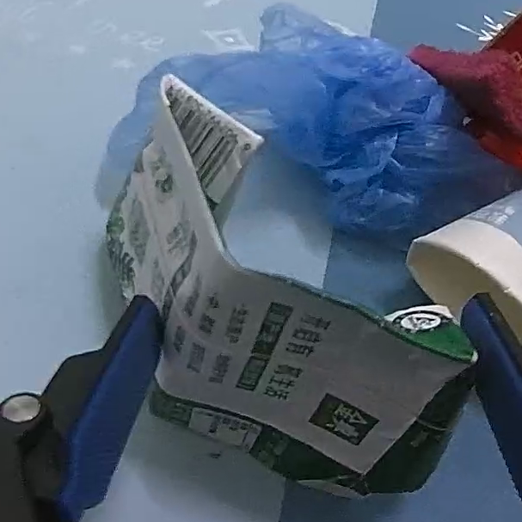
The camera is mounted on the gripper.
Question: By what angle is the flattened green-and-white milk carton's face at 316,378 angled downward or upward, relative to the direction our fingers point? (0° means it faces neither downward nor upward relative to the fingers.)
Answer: 5° down

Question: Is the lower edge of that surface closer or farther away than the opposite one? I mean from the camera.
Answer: farther away

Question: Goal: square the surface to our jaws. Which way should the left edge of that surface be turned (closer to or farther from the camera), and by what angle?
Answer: turn it 12° closer to the camera

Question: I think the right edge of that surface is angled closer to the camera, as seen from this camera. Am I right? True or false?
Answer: true

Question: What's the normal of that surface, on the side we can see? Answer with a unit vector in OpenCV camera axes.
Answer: [-0.28, 0.50, -0.82]

